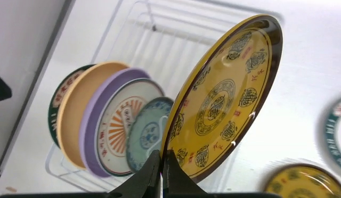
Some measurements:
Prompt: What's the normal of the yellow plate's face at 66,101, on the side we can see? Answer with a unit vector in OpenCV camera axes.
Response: x=0.86, y=0.25, z=-0.44

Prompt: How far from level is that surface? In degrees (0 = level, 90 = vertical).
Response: 80°

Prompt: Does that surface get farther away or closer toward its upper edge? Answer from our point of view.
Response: closer

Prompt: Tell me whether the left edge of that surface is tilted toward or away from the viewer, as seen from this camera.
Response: toward

